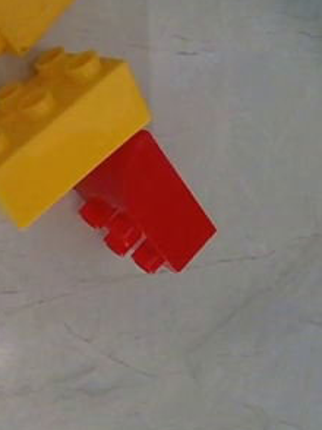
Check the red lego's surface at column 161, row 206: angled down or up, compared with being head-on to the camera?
down

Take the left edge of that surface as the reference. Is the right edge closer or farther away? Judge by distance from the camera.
farther away

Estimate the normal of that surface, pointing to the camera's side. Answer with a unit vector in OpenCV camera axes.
[0.62, 0.31, -0.72]

